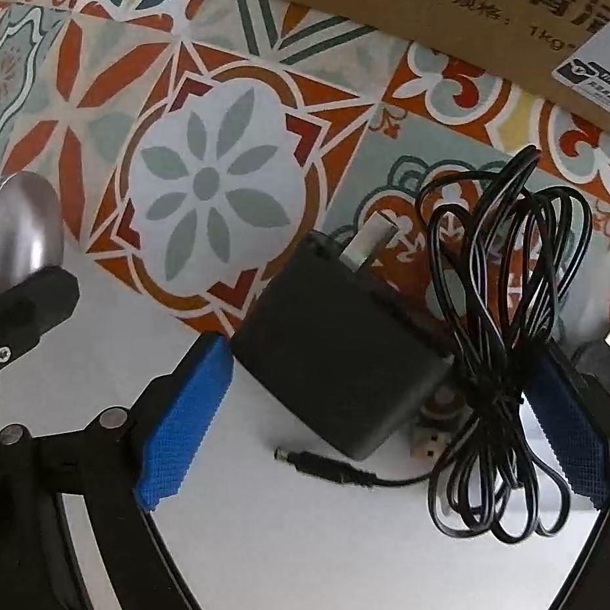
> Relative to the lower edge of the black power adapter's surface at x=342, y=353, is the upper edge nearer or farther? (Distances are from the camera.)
nearer
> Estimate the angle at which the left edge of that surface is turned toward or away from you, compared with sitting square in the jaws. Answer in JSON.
{"direction": "away", "degrees": 13}
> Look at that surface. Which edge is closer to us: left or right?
the right edge
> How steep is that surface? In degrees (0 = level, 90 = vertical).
9 deg
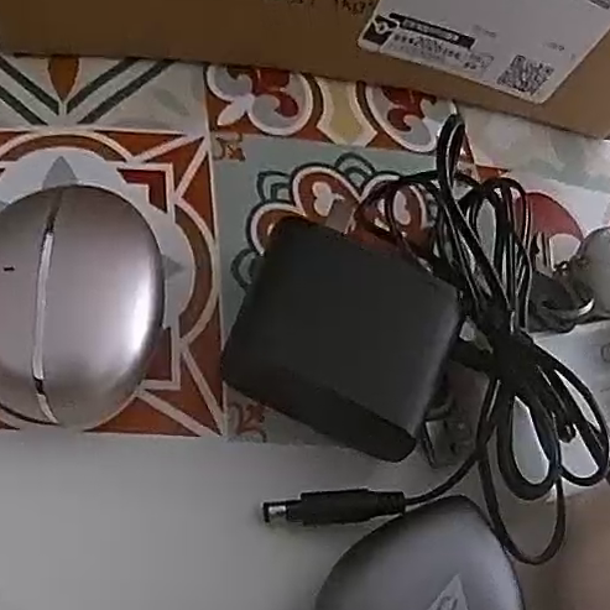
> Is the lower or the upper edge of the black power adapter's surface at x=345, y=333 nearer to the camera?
the lower edge
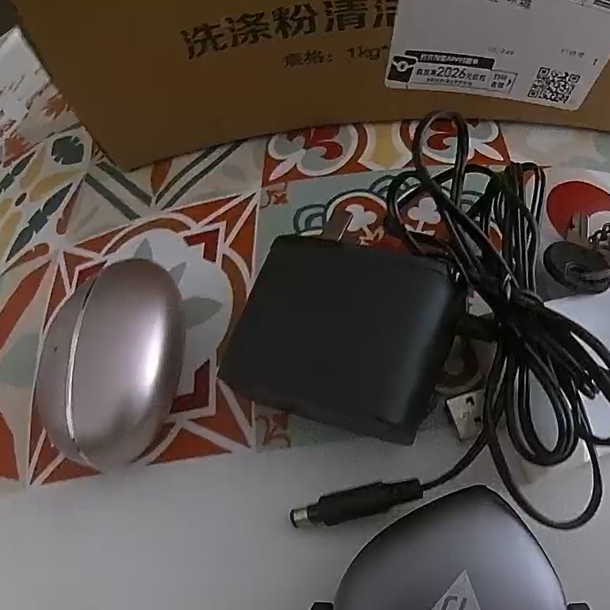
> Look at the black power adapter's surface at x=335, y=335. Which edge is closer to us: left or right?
the right edge
